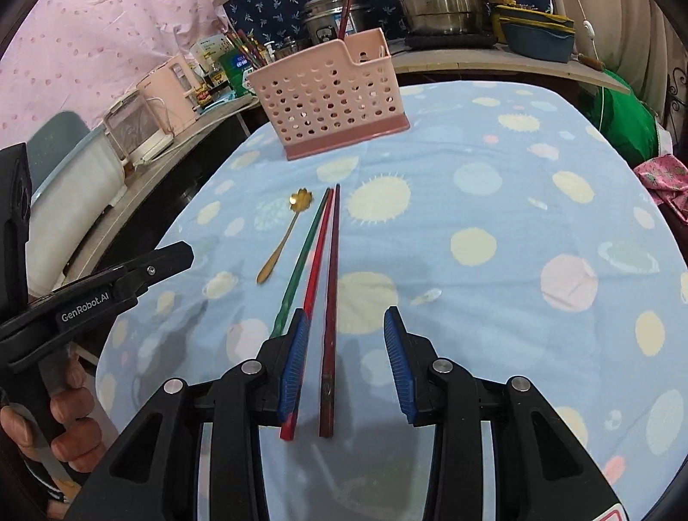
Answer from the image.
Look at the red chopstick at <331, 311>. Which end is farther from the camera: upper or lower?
the upper end
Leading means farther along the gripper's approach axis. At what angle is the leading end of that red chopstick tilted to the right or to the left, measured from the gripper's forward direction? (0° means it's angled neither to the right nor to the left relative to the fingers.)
to the right by 1°
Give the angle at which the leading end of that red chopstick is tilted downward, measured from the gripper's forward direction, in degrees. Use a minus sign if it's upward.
-33
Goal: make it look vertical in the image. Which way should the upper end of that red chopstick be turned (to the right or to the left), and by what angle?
turn it to the left by 3°
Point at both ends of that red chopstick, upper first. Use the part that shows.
<338, 184> and <326, 437>
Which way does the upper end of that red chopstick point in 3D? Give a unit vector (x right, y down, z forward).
(0.02, -0.77, 0.64)
